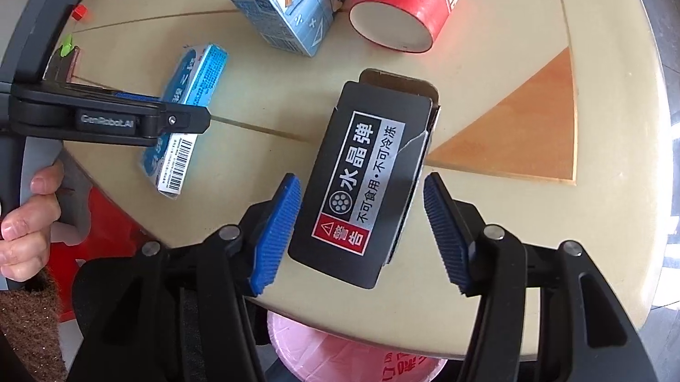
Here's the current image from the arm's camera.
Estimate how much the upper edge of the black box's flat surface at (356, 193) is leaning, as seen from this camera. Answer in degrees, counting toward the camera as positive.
1
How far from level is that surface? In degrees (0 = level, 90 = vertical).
3°
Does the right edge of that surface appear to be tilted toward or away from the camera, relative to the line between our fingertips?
Toward the camera
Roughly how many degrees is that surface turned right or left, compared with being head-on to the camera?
Left by 13°
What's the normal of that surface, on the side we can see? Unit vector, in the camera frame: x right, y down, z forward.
(-0.28, 0.01, -0.96)
